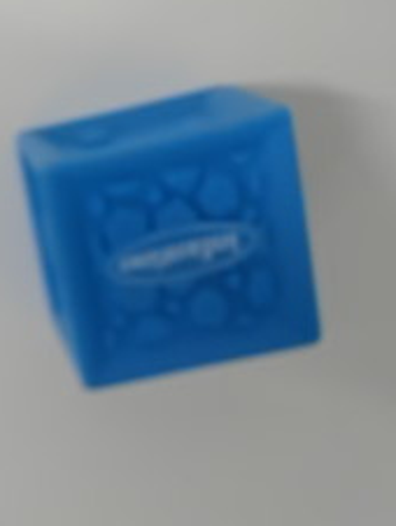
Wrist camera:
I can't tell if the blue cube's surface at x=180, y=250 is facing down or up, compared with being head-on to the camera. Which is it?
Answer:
down
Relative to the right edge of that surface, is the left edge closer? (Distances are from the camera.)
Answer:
yep
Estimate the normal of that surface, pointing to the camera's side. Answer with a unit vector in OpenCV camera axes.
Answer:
x=0.21, y=0.19, z=-0.96
